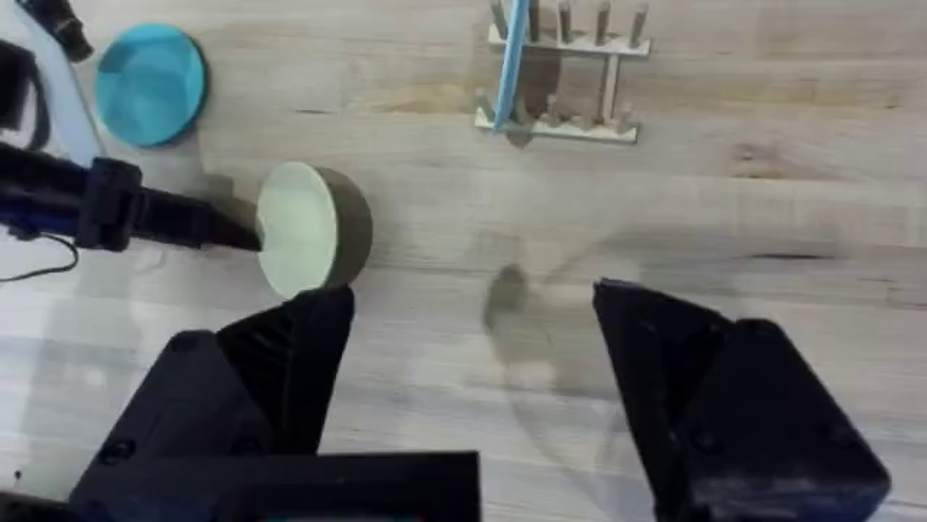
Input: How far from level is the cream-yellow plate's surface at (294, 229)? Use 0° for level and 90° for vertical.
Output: 15 degrees
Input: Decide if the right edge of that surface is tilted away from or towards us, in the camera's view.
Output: towards
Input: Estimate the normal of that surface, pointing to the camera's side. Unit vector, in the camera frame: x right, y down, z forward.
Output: (-0.44, -0.03, -0.90)
